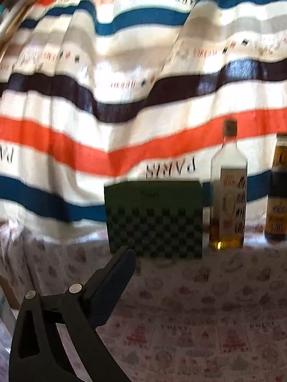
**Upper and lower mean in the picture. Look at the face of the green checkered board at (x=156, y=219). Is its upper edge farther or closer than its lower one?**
Closer.

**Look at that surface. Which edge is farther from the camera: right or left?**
Left.

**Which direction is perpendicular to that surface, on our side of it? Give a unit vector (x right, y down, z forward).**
x=-0.24, y=0.14, z=-0.96

